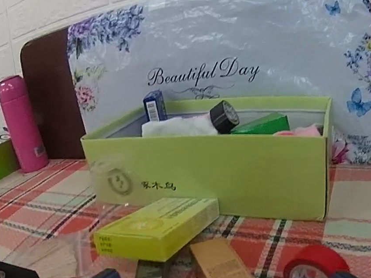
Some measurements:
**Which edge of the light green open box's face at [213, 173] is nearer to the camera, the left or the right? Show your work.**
Normal (right, down, forward): (-0.41, 0.38, -0.83)
Result: The right edge.

